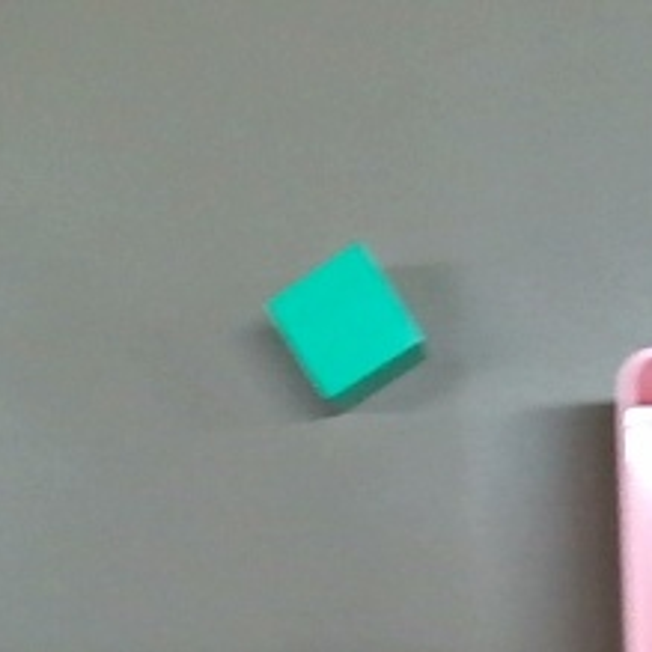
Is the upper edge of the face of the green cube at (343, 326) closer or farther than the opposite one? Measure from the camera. farther
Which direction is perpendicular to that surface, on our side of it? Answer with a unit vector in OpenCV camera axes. [-0.14, -0.15, -0.98]
